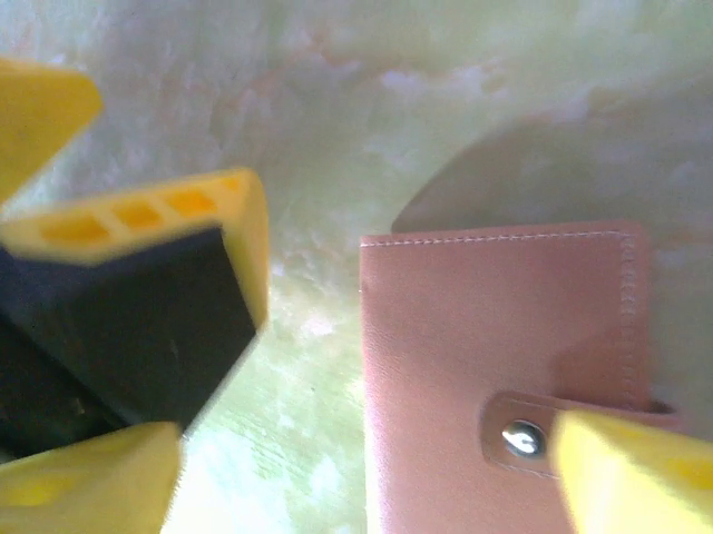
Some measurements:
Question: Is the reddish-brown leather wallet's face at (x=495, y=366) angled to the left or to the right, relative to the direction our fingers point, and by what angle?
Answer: Left by 31°.

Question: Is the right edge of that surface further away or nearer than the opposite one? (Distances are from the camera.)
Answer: Nearer.

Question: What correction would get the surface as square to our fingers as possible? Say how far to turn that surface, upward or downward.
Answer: Turn it down by 24°.

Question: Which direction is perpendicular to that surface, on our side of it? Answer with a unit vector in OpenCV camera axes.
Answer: (-0.50, 0.02, -0.87)

